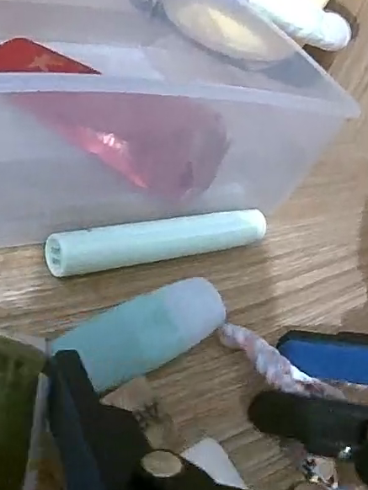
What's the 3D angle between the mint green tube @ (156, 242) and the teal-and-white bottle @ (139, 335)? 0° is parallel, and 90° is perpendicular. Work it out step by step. Ends: right (266, 224); left (44, 259)
Axis, left to right (right, down, forward): [0.75, -0.12, 0.64]
Other ends: right (220, 295); left (57, 372)
Other axis, left to right: [0.66, -0.25, 0.71]
Result: 10°
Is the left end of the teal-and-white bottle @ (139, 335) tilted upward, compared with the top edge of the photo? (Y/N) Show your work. Ends: left (57, 372); right (220, 295)
Result: N
